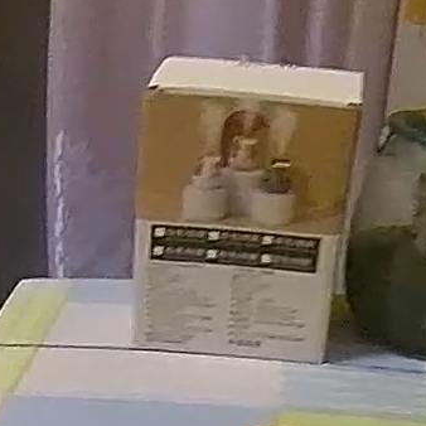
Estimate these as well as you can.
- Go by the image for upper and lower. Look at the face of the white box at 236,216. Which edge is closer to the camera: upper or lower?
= Upper.
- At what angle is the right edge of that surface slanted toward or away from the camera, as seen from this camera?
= Toward by 6°.
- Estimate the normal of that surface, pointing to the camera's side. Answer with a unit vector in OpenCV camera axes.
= [-0.13, 0.28, -0.95]
